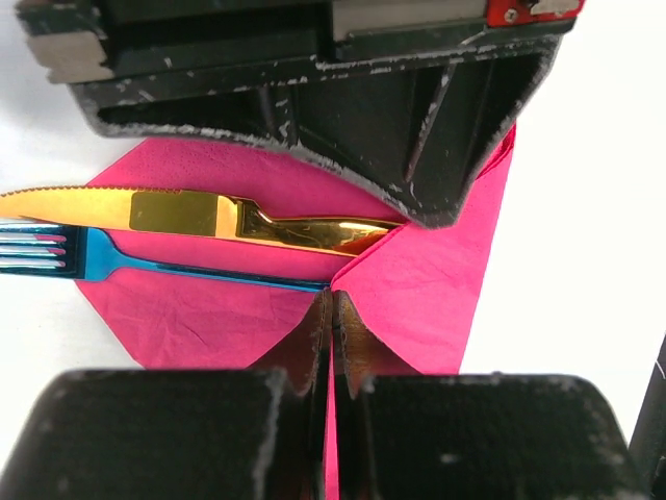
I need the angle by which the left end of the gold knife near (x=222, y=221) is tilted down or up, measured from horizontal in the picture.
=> up by 7 degrees
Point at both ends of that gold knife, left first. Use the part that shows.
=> (x=0, y=193) and (x=396, y=243)
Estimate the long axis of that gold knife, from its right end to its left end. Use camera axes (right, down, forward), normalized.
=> [-0.99, -0.12, -0.04]
